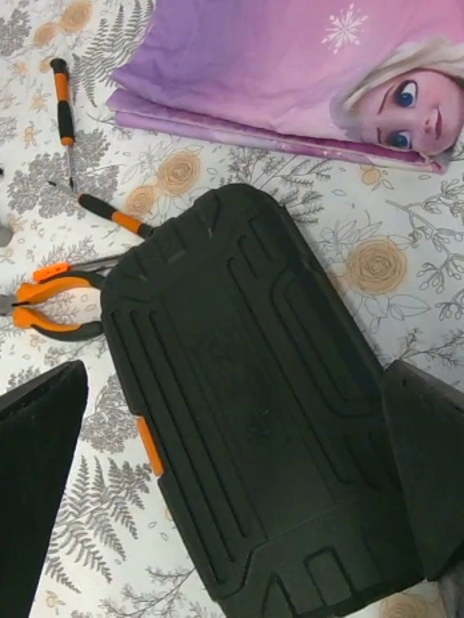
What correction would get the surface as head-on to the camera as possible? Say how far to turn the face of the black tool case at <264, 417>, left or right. Turn it 20 deg right.
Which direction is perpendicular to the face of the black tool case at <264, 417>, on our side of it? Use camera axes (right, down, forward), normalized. [-0.40, -0.21, -0.89]
